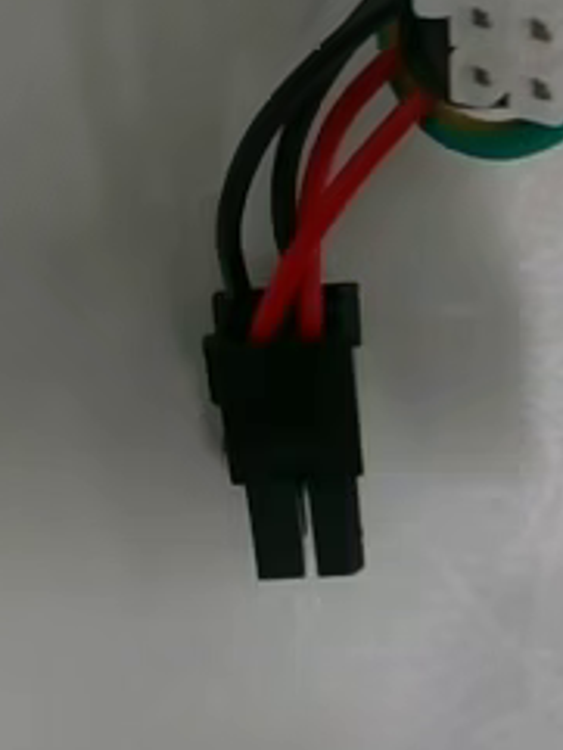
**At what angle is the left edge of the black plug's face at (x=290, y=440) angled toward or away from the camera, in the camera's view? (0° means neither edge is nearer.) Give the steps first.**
Normal (right, down, forward): [0.01, 0.47, -0.88]
Result: Toward by 1 degree.

